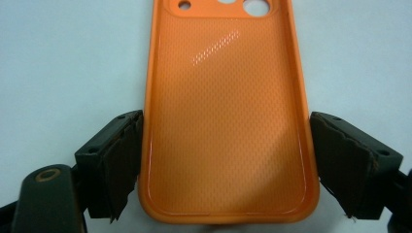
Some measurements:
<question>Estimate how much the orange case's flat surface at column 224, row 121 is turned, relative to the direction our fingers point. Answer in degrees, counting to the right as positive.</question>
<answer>-2</answer>
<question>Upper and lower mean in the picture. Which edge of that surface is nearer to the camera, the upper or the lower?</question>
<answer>Lower.</answer>
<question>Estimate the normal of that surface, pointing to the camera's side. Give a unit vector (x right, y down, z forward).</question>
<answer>[-0.03, -0.28, -0.96]</answer>
